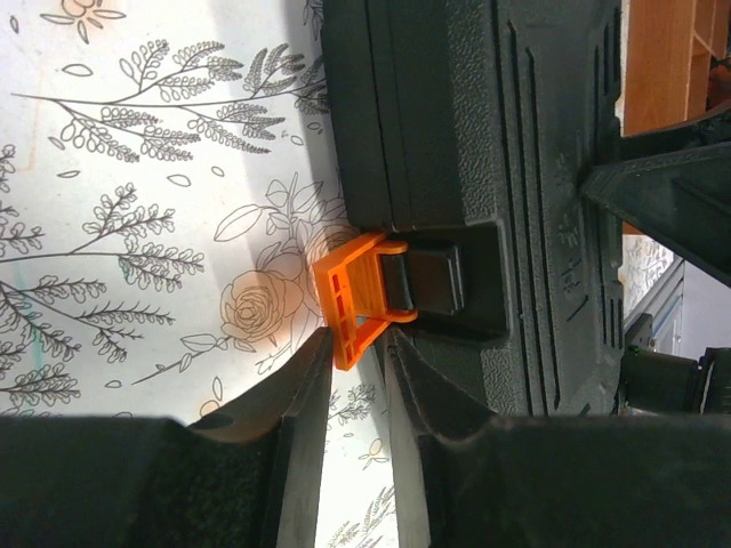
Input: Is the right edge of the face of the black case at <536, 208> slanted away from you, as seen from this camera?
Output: yes
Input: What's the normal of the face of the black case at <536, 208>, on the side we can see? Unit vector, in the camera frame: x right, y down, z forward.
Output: (0.69, 0.09, -0.72)
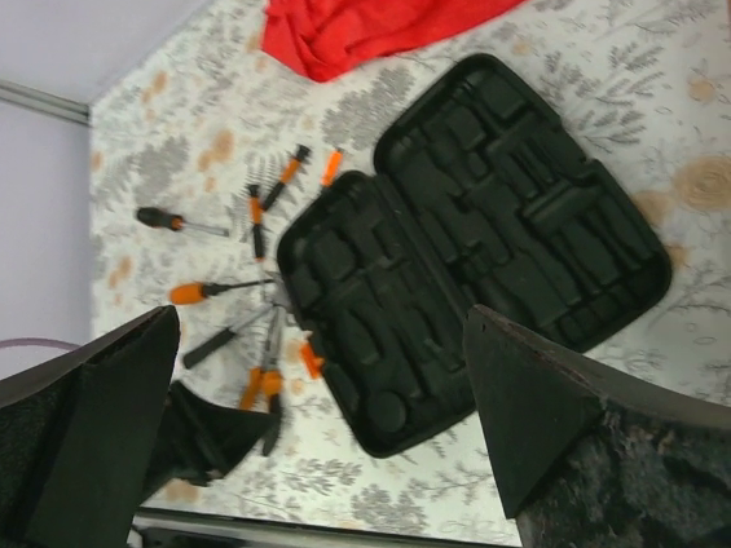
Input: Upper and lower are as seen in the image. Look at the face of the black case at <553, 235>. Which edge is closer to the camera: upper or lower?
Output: the lower edge
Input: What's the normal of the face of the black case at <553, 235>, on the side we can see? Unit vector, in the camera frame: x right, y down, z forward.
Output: (-0.61, -0.09, -0.79)
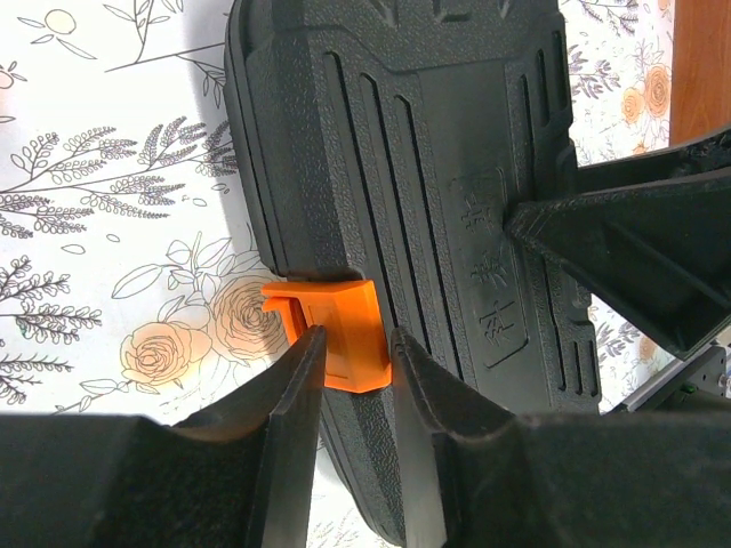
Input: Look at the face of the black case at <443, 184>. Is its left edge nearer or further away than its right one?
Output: nearer
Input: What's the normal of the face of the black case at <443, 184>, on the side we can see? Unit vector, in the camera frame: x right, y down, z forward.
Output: (0.51, 0.11, -0.85)
